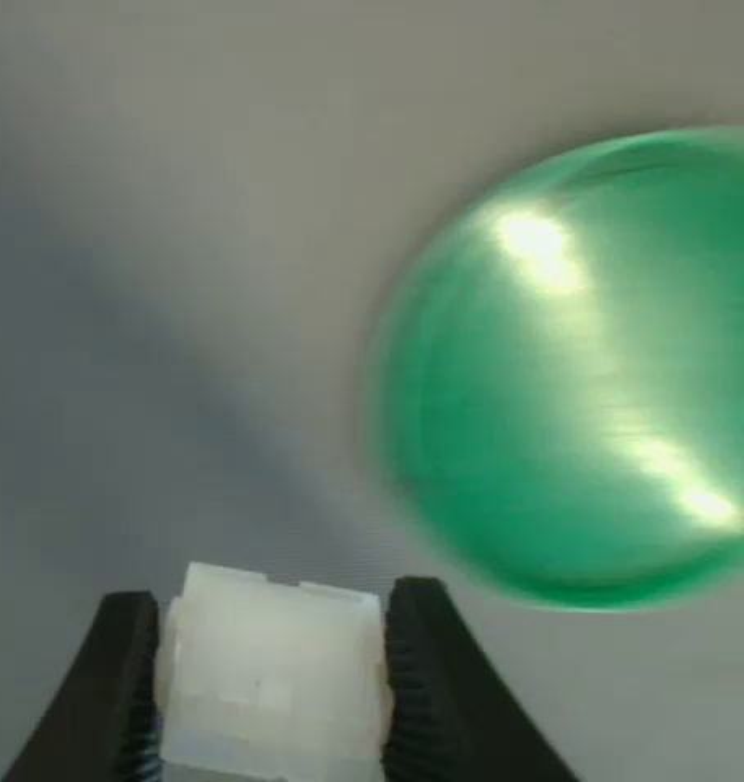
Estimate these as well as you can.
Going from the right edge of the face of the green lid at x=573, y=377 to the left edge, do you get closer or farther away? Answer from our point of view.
closer
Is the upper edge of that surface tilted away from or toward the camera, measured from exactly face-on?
toward
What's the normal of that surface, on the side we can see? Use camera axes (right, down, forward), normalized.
[0.14, 0.27, -0.95]
